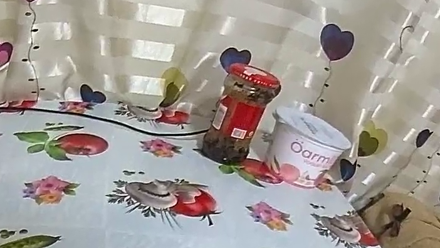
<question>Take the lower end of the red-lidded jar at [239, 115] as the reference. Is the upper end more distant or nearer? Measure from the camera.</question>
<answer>Nearer</answer>
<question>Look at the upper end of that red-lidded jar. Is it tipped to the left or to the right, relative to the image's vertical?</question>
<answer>To the right</answer>
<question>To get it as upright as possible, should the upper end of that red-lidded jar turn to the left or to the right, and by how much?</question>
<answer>Turn it to the left by 1°</answer>
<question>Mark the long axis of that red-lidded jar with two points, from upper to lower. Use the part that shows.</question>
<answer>[259, 69] and [219, 162]</answer>
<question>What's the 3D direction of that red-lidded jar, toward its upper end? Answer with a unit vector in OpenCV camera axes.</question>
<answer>x=0.32, y=-0.88, z=-0.36</answer>
